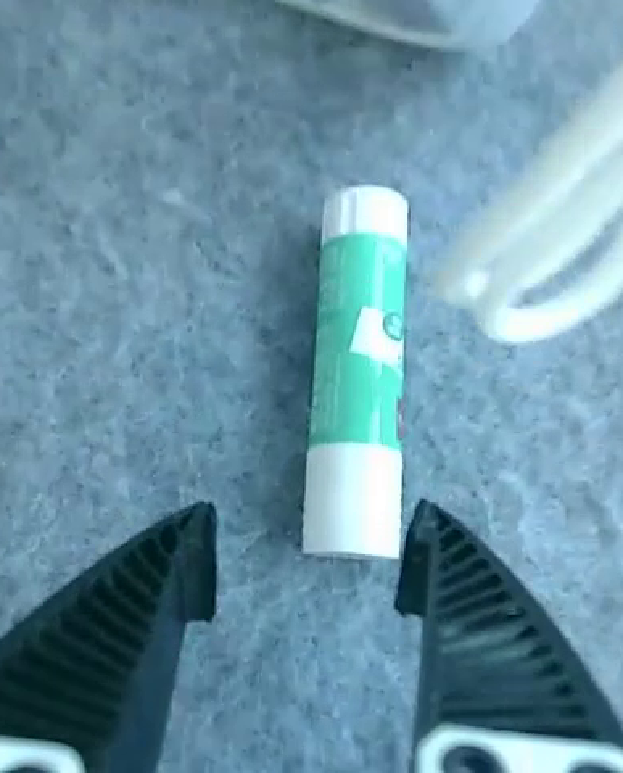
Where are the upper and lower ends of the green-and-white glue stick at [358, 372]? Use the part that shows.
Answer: [361, 186] and [355, 557]
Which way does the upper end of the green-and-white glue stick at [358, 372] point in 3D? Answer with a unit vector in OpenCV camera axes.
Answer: x=0.03, y=-0.95, z=0.31
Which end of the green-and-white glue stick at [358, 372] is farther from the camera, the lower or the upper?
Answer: upper
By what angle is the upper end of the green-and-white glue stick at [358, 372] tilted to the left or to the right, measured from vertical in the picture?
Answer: right by 1 degree
